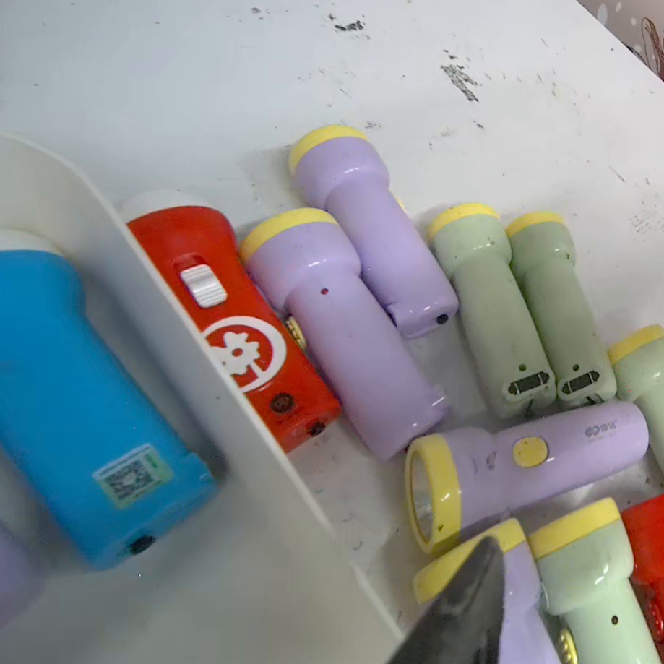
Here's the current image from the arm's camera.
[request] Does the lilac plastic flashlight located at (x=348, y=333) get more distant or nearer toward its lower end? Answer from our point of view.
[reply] Nearer.
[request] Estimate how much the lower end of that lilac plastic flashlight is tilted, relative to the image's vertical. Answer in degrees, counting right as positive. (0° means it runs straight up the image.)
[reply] 31
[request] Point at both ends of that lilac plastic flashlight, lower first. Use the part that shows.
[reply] (x=413, y=441) and (x=277, y=215)
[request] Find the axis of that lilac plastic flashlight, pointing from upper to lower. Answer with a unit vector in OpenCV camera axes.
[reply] x=0.45, y=0.81, z=-0.37
